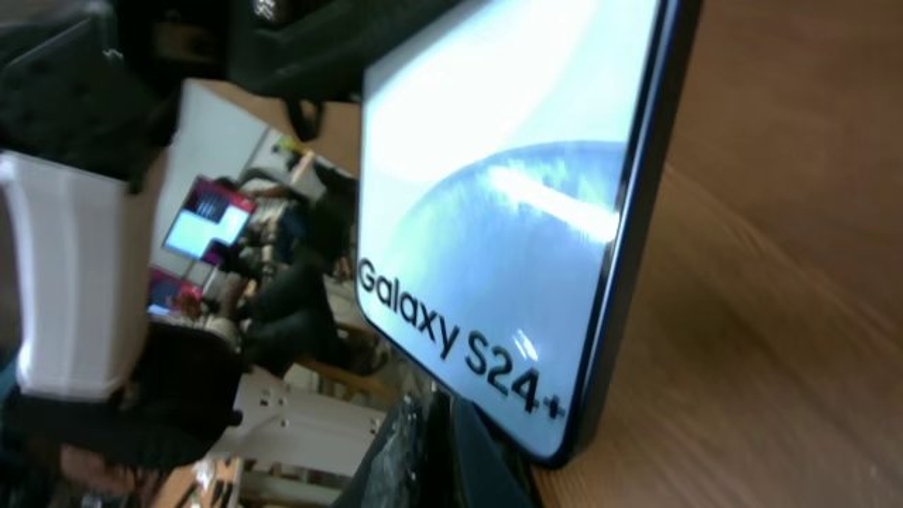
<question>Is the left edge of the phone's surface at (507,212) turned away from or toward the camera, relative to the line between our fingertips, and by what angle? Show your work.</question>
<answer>Normal (right, down, forward): x=-0.76, y=0.08, z=-0.64
Line between the fingertips: x=1.00, y=0.01, z=0.00
Result: 50° away.</answer>
